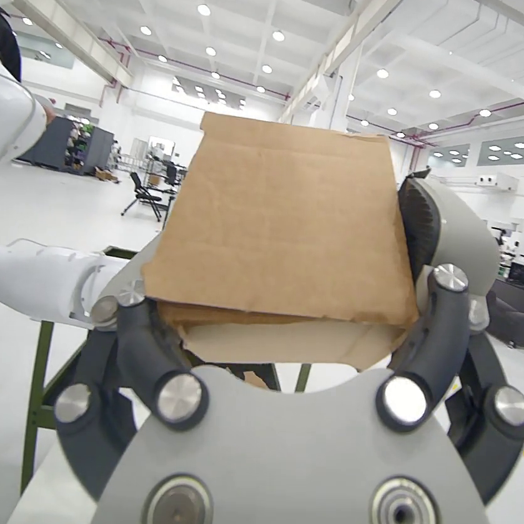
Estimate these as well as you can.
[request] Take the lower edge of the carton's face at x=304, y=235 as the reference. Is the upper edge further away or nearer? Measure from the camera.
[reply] Further away
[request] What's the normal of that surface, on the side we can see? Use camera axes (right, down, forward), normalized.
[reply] x=-0.02, y=-0.40, z=-0.92
